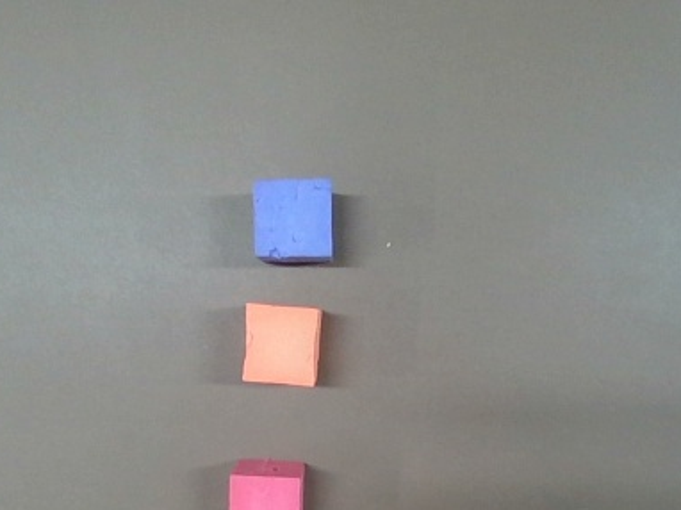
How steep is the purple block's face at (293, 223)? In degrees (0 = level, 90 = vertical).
2°
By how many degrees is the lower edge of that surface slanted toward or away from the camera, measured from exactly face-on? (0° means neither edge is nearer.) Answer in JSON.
{"direction": "toward", "degrees": 5}
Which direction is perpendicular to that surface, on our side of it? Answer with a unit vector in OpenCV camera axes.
(0.03, -0.05, -1.00)
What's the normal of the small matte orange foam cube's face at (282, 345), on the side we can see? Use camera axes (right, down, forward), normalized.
(0.01, -0.10, -0.99)
